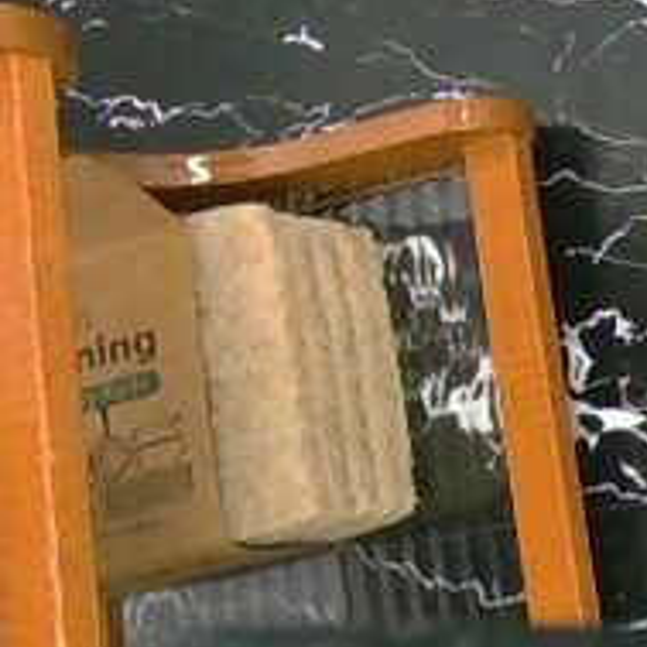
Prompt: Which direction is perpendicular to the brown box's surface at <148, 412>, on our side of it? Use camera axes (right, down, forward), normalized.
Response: x=-0.58, y=-0.08, z=-0.81

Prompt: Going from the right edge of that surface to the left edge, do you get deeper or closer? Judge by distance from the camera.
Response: Deeper

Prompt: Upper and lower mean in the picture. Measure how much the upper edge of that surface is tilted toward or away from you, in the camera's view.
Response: Away from me by 2 deg

